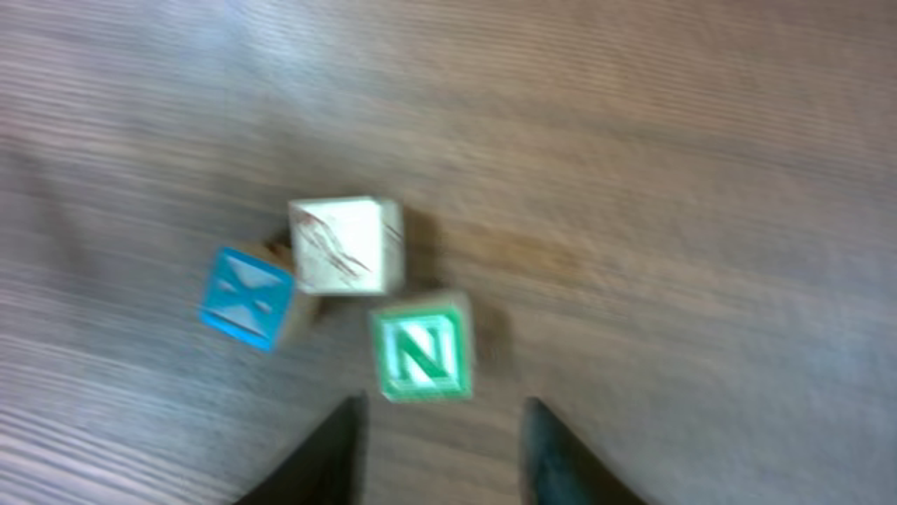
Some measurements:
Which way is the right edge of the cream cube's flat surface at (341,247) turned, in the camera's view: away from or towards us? Towards us
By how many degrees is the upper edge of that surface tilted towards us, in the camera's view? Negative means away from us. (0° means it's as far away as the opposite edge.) 7
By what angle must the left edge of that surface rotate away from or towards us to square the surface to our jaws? Turn it towards us by 9 degrees
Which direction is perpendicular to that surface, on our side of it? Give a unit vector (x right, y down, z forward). [-0.15, 0.13, -0.98]
